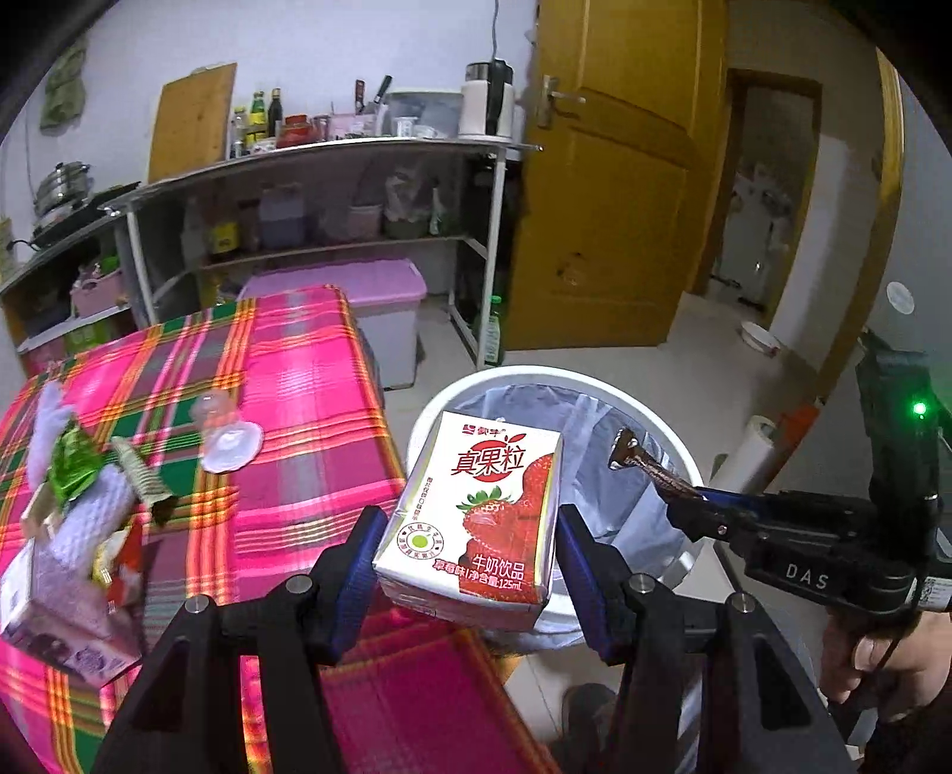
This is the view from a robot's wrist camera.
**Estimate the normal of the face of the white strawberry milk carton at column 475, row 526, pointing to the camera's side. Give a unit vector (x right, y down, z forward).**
x=0.04, y=-0.78, z=-0.62

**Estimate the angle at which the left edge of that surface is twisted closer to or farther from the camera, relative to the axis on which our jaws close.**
Closer to the camera by 1 deg.

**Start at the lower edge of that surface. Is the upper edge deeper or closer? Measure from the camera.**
Deeper.

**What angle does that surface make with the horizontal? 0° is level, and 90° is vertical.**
5 deg.

